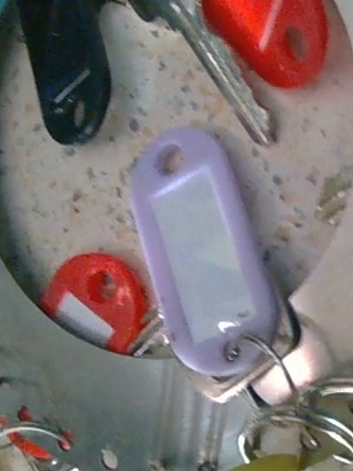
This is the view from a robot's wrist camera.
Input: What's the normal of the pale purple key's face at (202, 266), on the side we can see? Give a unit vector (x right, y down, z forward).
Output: x=-0.56, y=-0.11, z=-0.82
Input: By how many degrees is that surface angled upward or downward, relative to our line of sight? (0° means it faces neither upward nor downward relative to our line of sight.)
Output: Upward by 4°.
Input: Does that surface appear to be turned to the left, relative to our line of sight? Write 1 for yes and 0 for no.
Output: 1
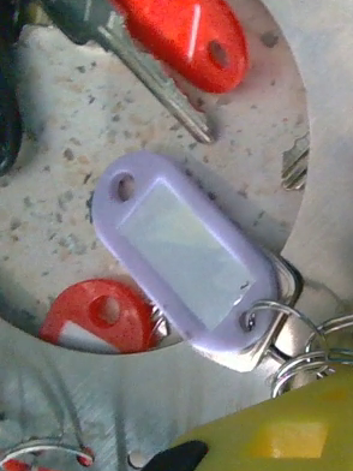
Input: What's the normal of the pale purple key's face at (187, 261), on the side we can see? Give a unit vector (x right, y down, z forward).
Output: x=-0.51, y=-0.04, z=-0.86
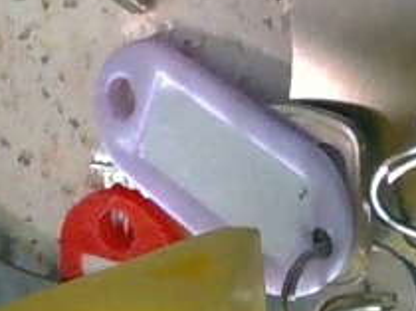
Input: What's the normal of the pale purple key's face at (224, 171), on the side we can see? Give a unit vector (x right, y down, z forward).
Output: x=-0.56, y=0.27, z=-0.78
